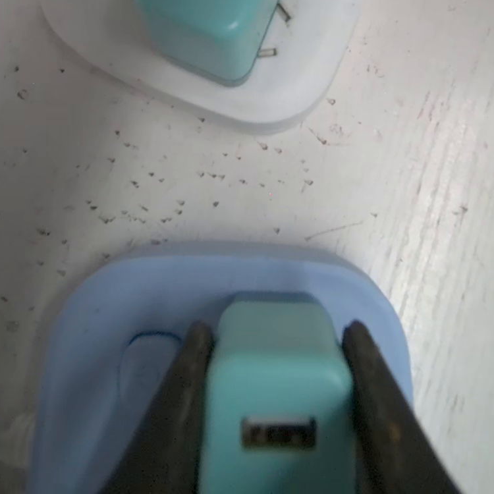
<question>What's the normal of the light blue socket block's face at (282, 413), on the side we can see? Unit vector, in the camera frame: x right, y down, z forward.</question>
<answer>(-0.05, 0.20, -0.98)</answer>
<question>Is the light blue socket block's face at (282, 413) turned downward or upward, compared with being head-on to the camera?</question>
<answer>Downward.</answer>
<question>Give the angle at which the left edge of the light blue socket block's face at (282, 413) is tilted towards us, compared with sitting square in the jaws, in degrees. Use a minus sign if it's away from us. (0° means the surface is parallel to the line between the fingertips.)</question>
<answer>0</answer>
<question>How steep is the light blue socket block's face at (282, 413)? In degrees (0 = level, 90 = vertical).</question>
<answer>5°.</answer>
